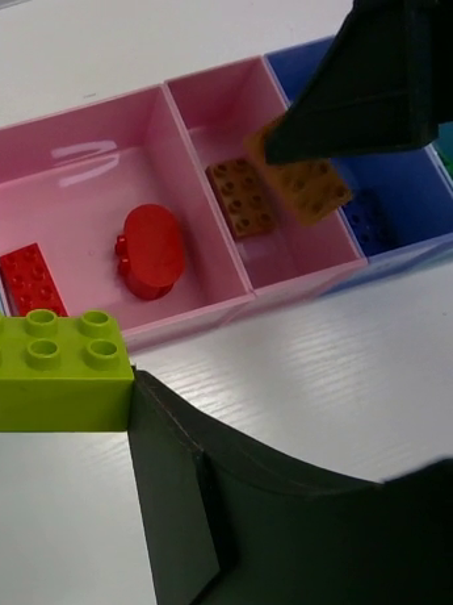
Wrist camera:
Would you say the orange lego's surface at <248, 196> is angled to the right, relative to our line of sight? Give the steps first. Normal (right, down, forward): x=0.26, y=-0.29, z=-0.92
Result: yep
